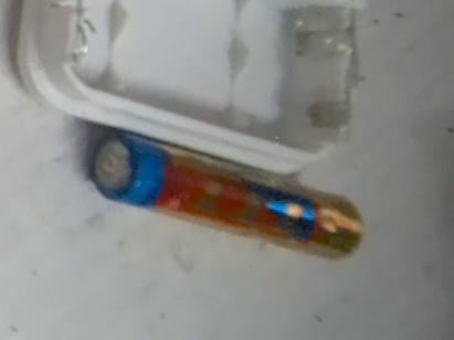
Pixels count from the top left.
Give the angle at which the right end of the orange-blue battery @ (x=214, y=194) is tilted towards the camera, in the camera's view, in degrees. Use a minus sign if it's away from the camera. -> -47
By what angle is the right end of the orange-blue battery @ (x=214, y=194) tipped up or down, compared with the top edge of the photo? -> 17 deg down.
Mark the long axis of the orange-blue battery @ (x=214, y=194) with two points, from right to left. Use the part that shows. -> (x=361, y=238) and (x=92, y=157)
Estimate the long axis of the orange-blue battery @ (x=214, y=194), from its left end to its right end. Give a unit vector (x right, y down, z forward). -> [0.67, 0.18, 0.72]
